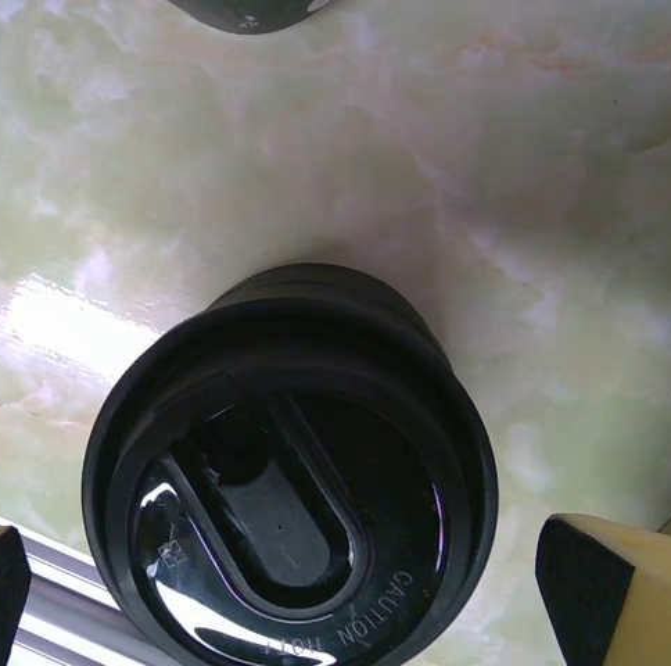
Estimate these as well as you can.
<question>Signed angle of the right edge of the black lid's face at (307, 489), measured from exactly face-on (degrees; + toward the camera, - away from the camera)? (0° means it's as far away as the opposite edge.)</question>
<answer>-2</answer>
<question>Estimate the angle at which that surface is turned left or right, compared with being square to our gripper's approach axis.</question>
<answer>1 degree left</answer>
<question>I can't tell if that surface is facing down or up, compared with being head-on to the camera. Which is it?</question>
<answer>down</answer>
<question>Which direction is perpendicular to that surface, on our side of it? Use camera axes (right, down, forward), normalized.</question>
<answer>x=0.09, y=0.19, z=-0.98</answer>
